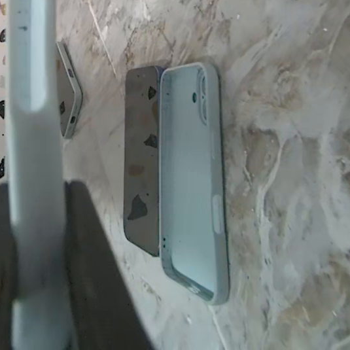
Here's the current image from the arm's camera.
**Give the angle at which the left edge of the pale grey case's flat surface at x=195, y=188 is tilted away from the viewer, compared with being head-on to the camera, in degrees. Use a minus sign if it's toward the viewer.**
60

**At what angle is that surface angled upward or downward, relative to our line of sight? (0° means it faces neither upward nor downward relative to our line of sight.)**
up by 2 deg

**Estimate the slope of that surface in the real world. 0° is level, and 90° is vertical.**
3 deg

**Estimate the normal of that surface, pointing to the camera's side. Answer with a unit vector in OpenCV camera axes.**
(-0.88, -0.03, -0.47)

